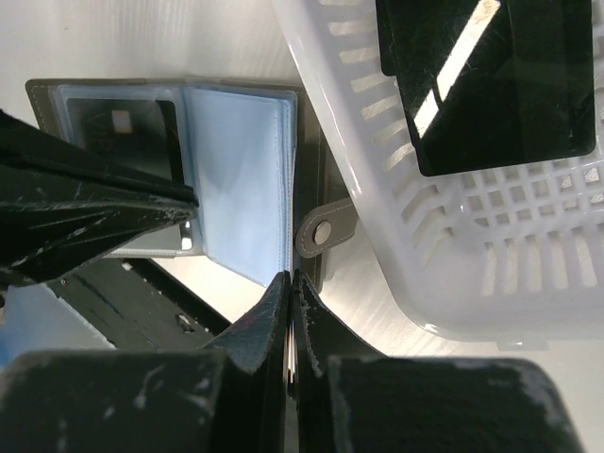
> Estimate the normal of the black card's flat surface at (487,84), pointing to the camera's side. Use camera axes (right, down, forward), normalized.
x=-0.46, y=0.39, z=-0.79
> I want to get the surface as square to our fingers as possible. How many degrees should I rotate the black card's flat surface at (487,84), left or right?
turn it right by 30°
